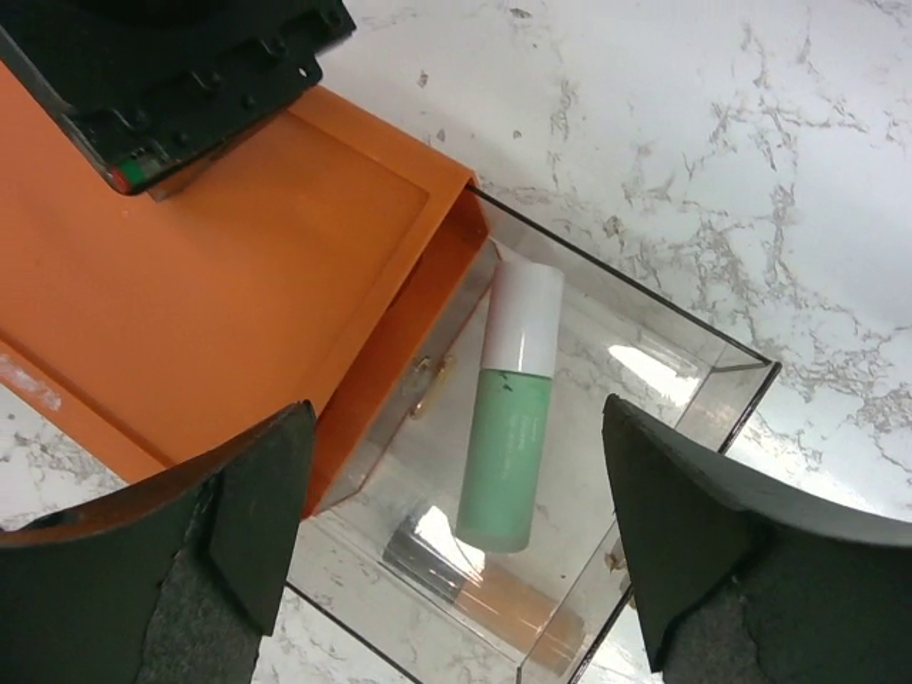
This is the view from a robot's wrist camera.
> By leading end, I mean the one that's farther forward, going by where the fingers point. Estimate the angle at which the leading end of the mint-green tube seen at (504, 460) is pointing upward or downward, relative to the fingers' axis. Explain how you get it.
Ends: upper (515, 372); lower (492, 552)
Axis, lower to upper (right, down, forward): (0.13, -0.99, 0.04)
Fingers: (0.01, -0.77, 0.64)
Result: 38° up.
